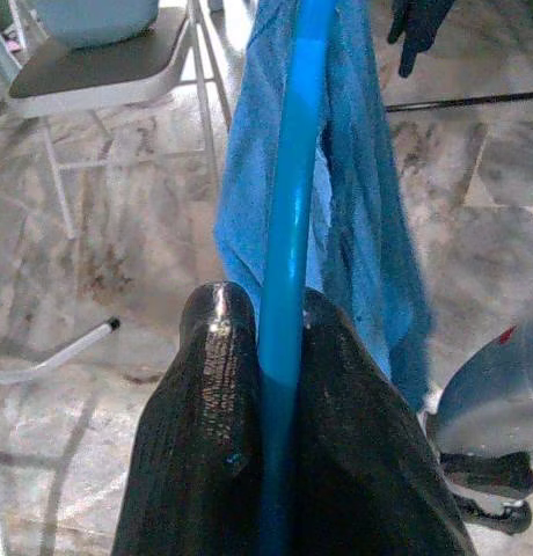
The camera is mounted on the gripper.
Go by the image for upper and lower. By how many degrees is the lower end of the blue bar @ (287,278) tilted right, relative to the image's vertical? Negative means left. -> -4
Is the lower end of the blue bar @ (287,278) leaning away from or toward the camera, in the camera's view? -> toward
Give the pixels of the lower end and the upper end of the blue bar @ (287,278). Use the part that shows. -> (266,555) and (307,0)
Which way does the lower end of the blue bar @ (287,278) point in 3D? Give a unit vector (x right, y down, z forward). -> (-0.08, 0.91, -0.41)
